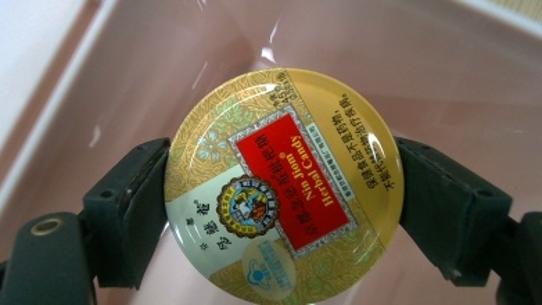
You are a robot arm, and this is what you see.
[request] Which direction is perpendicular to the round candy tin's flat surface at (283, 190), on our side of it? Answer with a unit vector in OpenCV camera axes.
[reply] x=0.03, y=0.04, z=-1.00
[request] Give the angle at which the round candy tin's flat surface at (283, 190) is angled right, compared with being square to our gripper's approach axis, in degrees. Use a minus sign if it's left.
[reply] -3
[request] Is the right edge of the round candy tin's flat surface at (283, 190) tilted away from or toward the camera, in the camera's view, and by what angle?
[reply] away from the camera by 4°
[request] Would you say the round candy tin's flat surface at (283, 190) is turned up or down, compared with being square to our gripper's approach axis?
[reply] up
